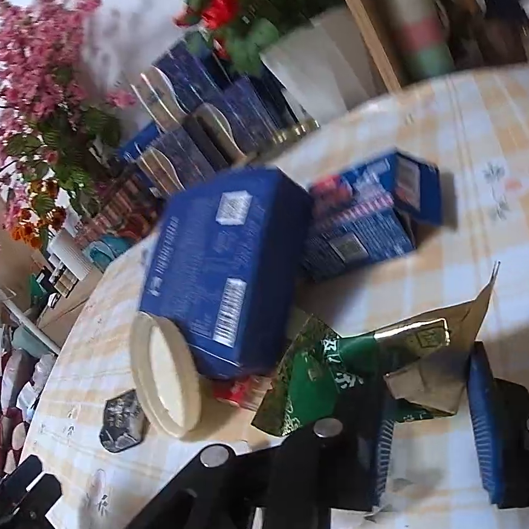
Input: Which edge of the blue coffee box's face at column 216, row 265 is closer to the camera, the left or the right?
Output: right
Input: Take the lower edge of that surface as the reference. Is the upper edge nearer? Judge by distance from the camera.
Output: no
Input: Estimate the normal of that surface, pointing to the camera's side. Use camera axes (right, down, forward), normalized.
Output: [-0.70, -0.32, -0.64]
